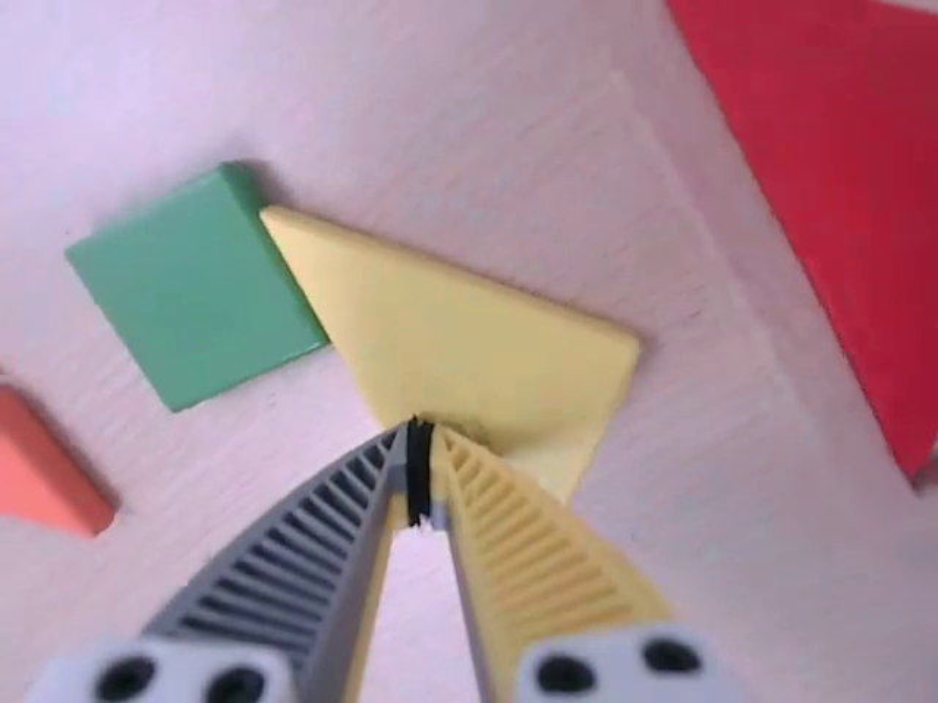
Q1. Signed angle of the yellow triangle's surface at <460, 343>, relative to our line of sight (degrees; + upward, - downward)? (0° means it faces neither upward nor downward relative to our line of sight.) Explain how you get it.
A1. Normal (right, down, forward): x=-0.08, y=0.44, z=-0.90
Result: -25

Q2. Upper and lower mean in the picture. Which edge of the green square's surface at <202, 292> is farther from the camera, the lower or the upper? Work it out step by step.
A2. Normal (right, down, forward): x=-0.08, y=0.42, z=-0.91
Result: lower

